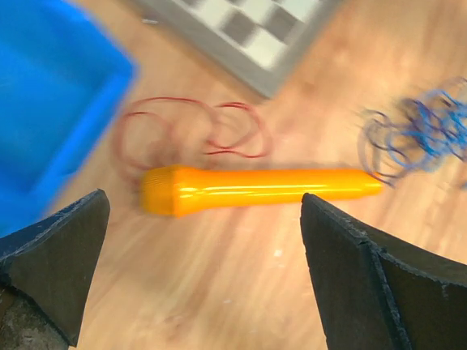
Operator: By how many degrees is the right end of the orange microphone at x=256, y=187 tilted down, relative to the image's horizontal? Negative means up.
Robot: -3
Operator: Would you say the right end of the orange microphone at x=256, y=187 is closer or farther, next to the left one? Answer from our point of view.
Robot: Farther.
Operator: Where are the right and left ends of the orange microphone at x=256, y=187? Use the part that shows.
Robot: x=381, y=180 and x=141, y=194
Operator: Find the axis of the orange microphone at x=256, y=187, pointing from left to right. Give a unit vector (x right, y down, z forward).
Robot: [0.96, -0.05, 0.27]
